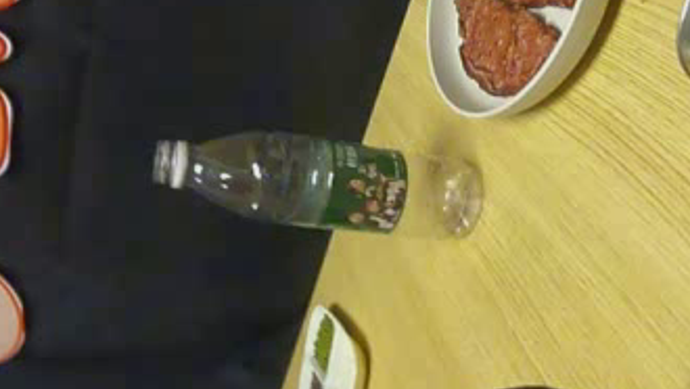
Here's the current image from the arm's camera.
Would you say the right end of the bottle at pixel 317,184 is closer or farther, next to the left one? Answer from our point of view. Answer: farther
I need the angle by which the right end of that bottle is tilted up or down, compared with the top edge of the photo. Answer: 8 deg down
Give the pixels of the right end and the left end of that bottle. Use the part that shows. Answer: 481,207 and 153,160
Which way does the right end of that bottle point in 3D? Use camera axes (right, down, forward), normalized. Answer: [0.97, 0.15, 0.20]
